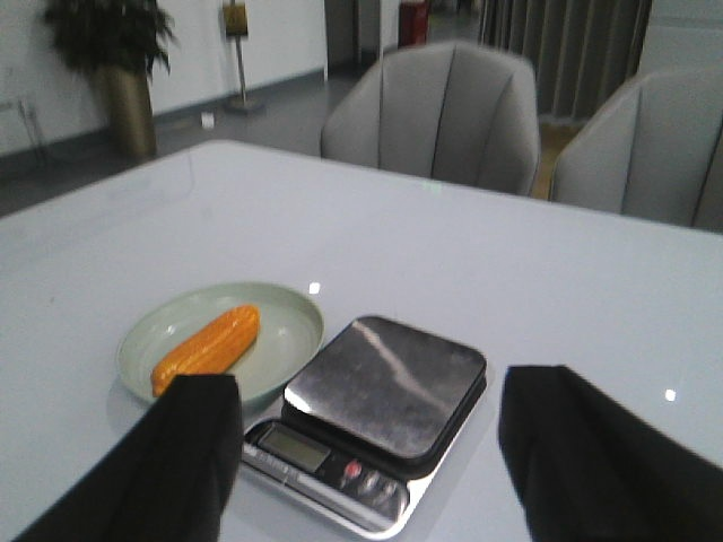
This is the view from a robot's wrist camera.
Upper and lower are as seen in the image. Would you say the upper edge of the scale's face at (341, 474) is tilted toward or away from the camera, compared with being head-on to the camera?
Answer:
Away
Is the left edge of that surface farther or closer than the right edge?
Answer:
Farther
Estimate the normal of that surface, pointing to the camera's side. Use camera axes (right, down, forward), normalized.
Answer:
x=-0.12, y=-0.81, z=-0.57
